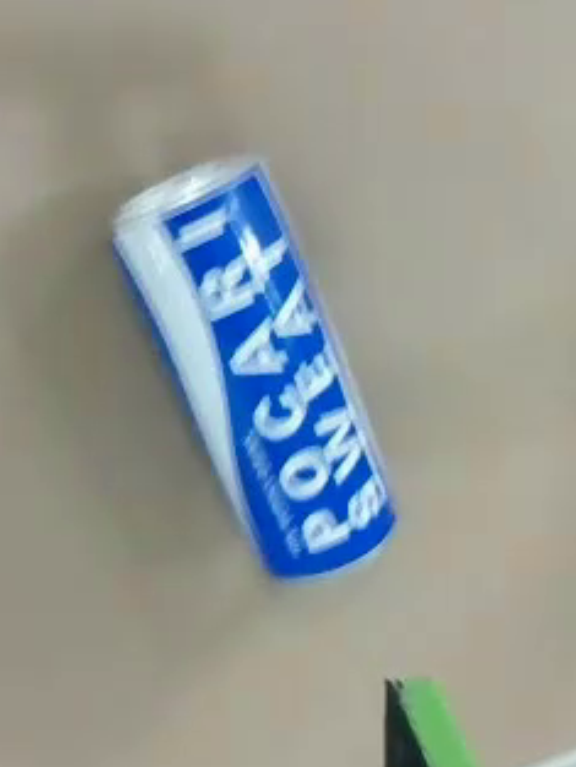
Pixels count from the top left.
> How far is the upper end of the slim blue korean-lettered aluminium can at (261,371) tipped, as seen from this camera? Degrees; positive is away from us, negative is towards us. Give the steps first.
Ends: upper (178,175); lower (338,569)
Axis, lower to upper (right, down, forward): (-0.35, -0.88, -0.32)
Result: -19
